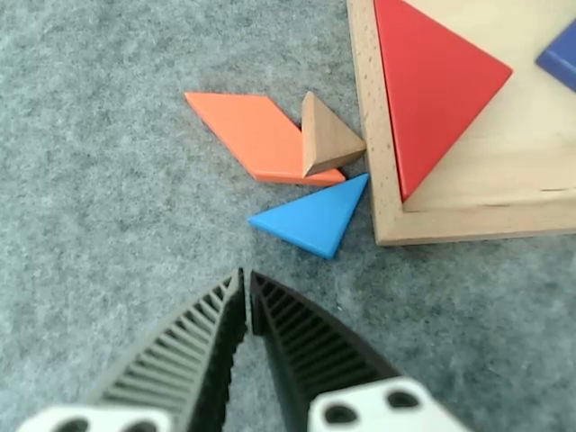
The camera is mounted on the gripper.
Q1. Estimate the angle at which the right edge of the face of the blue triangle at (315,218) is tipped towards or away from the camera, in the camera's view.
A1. Towards by 1 deg.

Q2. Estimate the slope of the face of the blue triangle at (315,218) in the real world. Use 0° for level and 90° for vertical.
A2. 1 deg.

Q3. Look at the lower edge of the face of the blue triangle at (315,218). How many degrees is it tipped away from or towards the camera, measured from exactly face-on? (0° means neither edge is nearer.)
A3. Towards by 15 deg.

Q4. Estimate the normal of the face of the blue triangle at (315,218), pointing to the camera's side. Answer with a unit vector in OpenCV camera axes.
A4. (-0.08, -0.27, -0.96)

